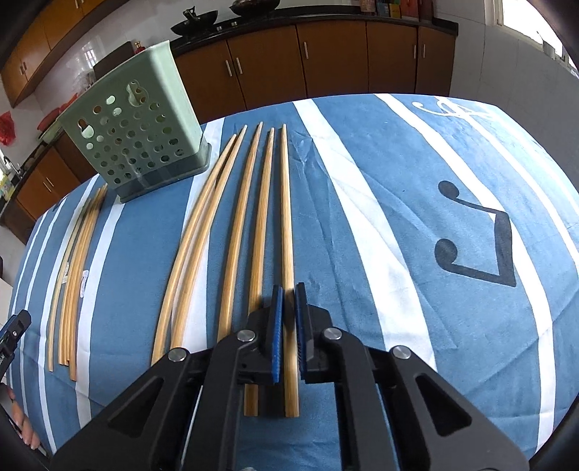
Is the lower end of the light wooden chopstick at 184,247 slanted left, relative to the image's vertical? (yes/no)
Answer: yes
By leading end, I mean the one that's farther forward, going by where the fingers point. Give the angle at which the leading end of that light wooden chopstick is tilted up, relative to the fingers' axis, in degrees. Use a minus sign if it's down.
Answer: 41
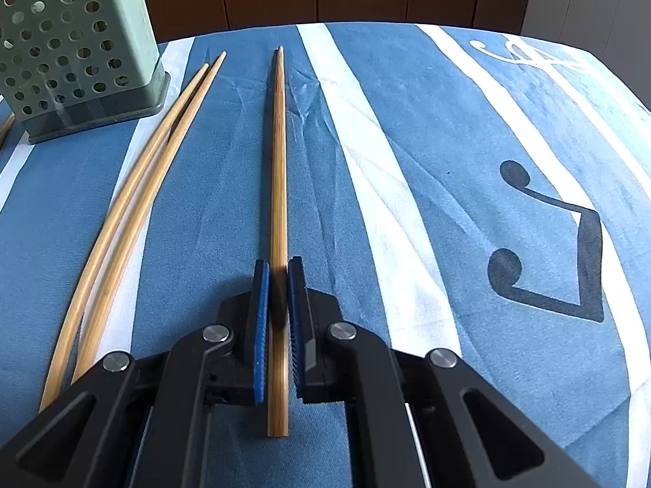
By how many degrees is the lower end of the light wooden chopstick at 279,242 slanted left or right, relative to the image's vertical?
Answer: 0 deg
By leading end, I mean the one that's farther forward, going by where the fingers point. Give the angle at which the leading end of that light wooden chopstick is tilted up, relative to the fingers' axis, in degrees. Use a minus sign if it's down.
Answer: 34
